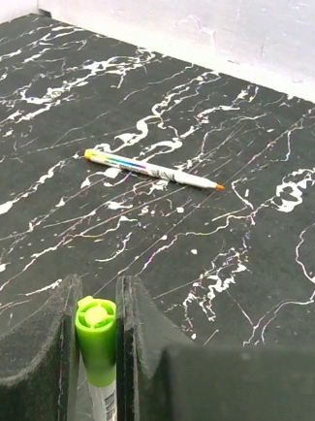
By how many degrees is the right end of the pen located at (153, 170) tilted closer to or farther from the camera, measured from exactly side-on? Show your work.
Ends: right (223, 188); left (84, 153)
Axis, left to right (right, down, forward): (0.94, 0.26, -0.22)
Result: Closer by 15 degrees.
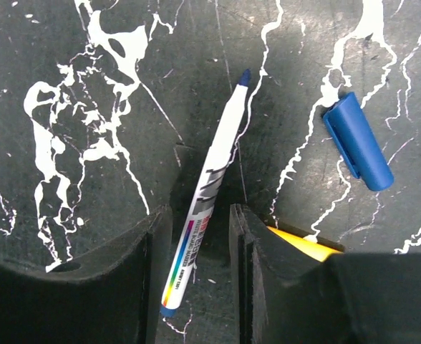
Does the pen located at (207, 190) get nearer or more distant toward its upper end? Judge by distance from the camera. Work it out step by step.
Ends: upper (246, 69); lower (166, 316)
Axis, lower to upper (right, down, forward): (0.29, -0.90, -0.33)
Result: Nearer.
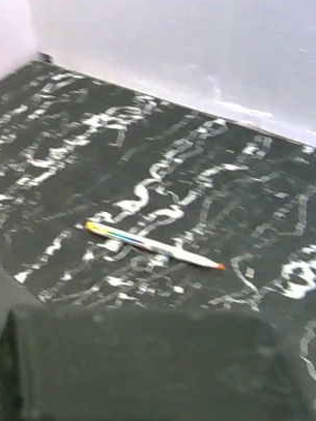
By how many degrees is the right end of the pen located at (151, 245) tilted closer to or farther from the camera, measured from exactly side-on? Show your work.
Ends: right (224, 268); left (85, 225)
Axis, left to right (right, down, forward): (0.94, 0.26, -0.22)
Result: Closer by 12 degrees.
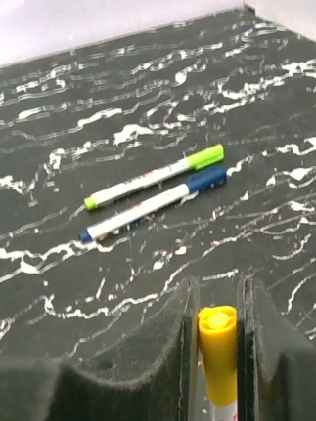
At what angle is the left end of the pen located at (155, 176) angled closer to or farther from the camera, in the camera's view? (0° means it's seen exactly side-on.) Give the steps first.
Ends: left (84, 203); right (224, 150)
Axis, right to left (right, down, forward): (-0.88, 0.38, -0.28)
Result: Closer by 18 degrees.
